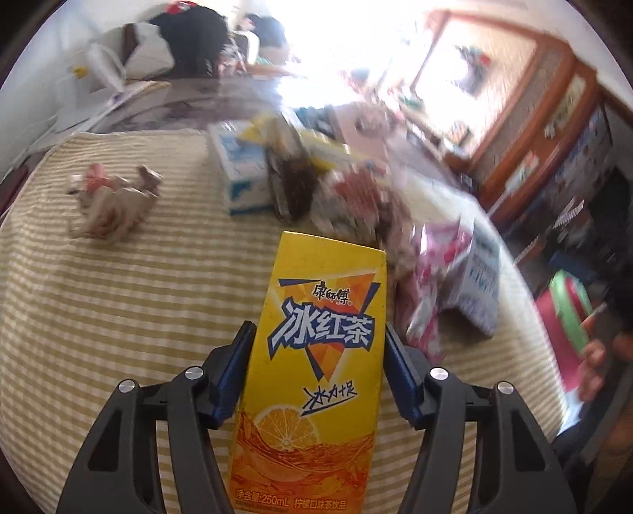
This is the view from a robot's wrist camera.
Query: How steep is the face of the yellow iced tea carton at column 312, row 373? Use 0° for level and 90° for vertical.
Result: 11 deg.
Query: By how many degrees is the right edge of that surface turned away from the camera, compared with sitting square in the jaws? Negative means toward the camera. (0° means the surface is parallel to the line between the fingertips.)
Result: 7
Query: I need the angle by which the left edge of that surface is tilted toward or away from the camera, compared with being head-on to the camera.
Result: Toward the camera by 7 deg.
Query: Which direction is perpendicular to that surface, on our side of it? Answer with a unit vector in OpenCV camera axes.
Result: [0.14, -0.51, -0.85]
